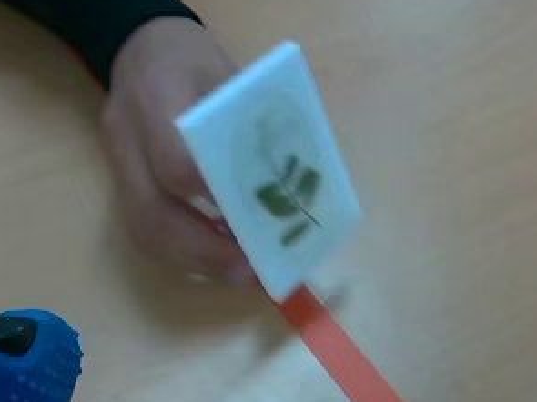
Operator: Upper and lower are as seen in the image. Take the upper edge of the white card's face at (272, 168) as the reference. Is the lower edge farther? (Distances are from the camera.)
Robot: Yes.
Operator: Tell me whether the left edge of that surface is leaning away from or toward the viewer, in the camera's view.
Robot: Toward.
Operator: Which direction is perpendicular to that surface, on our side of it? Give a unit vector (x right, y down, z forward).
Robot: [0.65, 0.23, -0.73]
